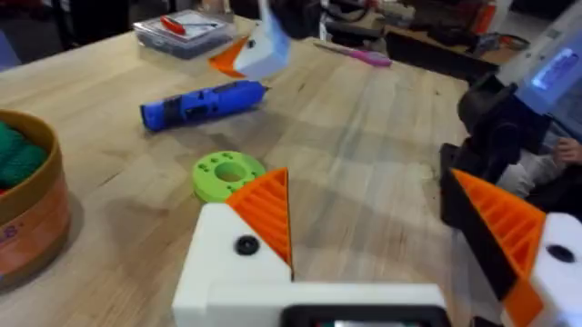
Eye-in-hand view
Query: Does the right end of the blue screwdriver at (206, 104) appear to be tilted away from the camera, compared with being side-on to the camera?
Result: Yes.
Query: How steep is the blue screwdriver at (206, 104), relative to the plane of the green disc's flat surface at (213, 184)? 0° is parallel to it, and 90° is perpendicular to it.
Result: 2 degrees.
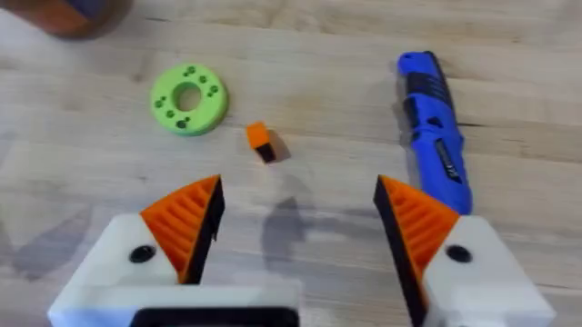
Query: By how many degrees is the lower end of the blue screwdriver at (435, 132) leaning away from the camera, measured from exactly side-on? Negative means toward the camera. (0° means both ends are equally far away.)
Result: -15
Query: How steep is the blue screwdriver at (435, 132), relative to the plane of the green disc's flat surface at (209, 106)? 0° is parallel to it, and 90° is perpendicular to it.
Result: 4 degrees.
